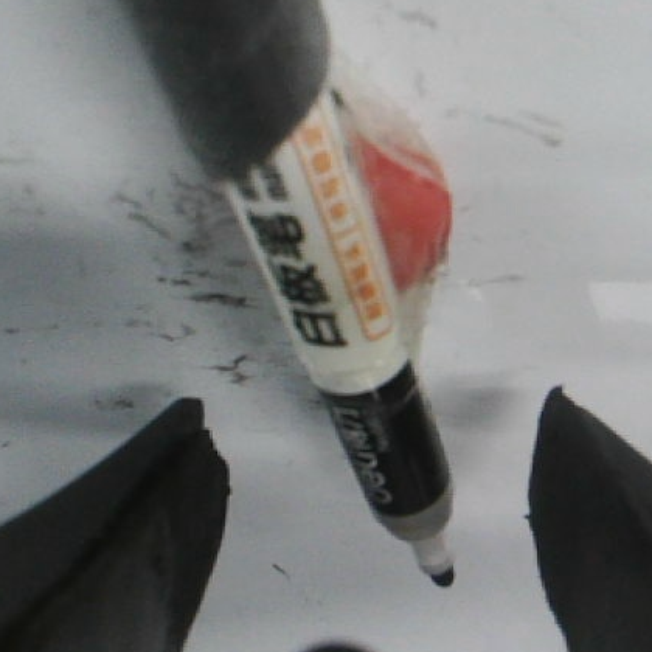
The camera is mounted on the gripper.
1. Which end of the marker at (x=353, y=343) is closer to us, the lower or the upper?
Upper.
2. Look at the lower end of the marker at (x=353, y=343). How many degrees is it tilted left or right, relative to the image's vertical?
Right by 21°.
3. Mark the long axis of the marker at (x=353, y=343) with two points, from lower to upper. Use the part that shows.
(x=446, y=586) and (x=264, y=111)
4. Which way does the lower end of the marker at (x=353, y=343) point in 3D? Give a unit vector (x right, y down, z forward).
x=0.30, y=0.74, z=0.60
